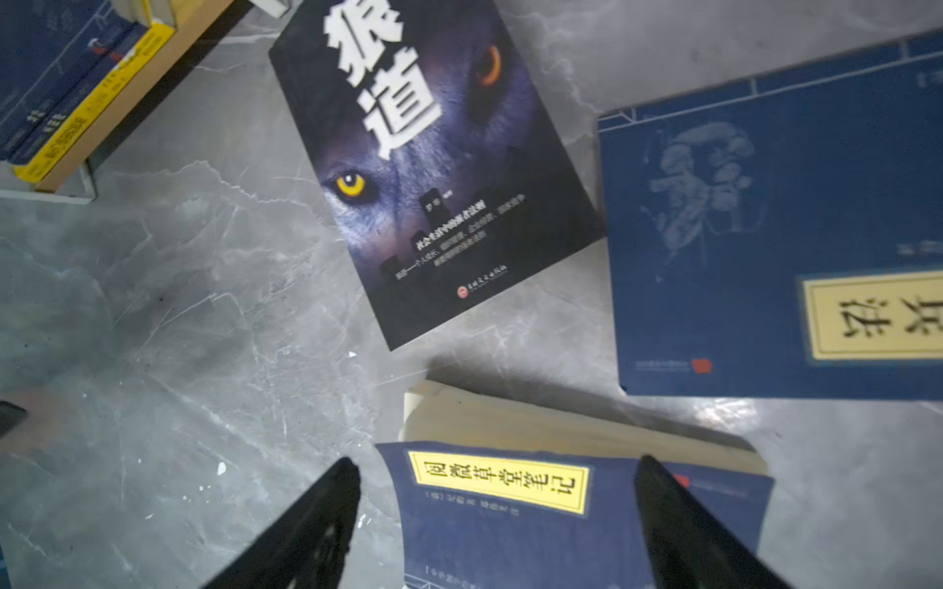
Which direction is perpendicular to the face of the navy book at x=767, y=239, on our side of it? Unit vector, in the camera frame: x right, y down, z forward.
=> x=-0.41, y=0.00, z=-0.91
